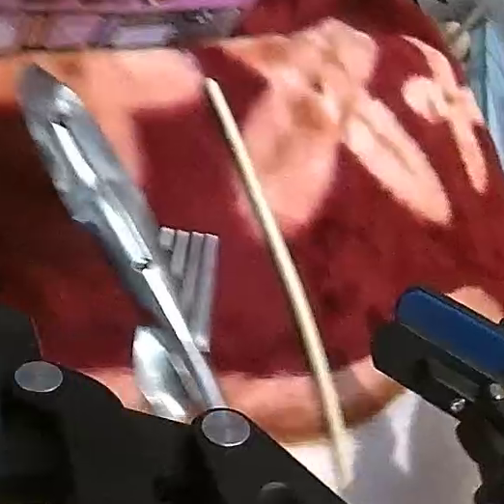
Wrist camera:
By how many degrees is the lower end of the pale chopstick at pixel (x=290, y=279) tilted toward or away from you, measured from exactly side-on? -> 0 degrees
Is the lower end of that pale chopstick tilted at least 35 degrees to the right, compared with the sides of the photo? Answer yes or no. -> no
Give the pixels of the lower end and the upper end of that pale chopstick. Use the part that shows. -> (x=350, y=486) and (x=204, y=78)
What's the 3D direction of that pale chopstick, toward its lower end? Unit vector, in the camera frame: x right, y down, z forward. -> x=0.38, y=0.92, z=-0.06
